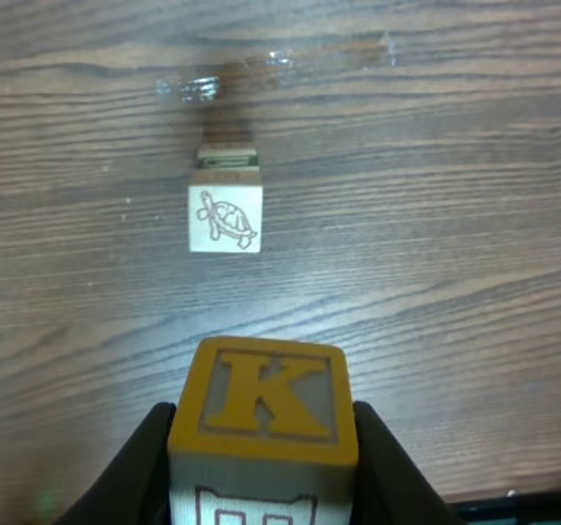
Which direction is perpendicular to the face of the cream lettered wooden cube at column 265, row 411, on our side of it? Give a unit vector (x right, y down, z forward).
(0.05, -0.85, -0.53)
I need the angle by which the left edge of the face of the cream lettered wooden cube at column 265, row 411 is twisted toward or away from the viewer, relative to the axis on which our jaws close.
0°
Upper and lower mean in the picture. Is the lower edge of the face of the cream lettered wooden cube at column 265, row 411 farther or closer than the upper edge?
closer
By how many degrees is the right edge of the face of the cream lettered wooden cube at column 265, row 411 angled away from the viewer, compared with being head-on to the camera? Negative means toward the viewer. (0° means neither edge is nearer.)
3
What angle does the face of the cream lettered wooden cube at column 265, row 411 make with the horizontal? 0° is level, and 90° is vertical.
81°
